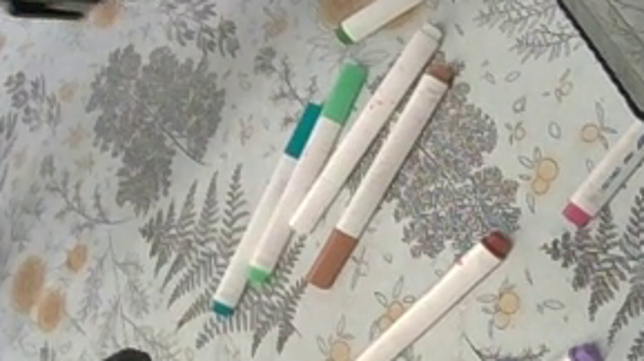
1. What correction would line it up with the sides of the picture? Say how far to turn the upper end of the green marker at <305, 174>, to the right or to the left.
turn it left by 26 deg
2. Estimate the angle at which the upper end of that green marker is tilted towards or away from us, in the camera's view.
0 deg
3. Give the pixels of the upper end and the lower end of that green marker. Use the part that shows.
<358, 64> and <252, 284>
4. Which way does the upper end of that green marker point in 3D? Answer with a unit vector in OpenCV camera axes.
(0.44, -0.90, 0.00)
